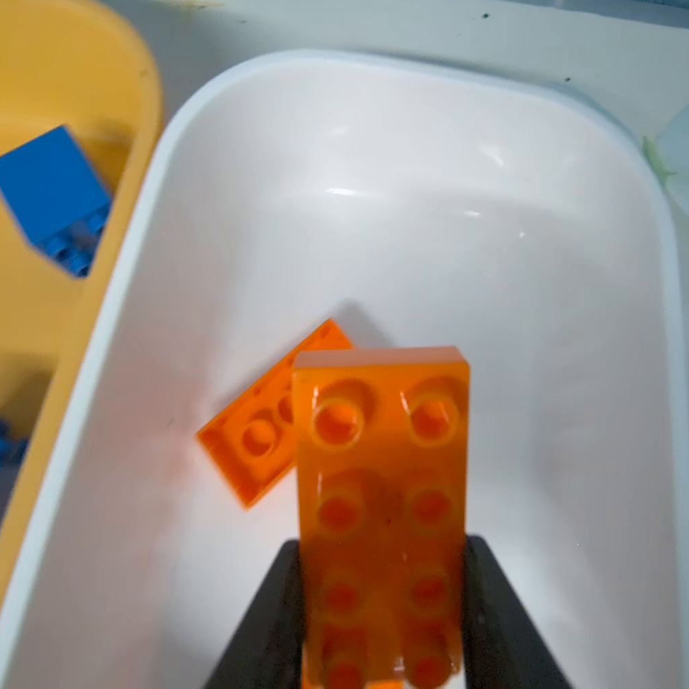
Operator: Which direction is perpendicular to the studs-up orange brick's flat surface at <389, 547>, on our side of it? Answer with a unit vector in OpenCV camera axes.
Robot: [-0.01, 0.19, -0.98]
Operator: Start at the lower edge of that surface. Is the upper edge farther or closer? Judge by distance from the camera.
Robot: closer
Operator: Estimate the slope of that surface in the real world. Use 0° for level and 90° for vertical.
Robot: 23°
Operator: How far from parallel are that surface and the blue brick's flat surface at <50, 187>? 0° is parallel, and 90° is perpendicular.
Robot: 23°
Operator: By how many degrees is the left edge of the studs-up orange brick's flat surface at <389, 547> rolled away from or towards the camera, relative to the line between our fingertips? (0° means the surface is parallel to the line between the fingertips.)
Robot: towards the camera by 3°
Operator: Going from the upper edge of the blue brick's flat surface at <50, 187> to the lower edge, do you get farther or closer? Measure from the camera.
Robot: closer
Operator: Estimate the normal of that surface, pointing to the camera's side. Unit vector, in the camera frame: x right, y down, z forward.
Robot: [0.00, -0.21, -0.98]
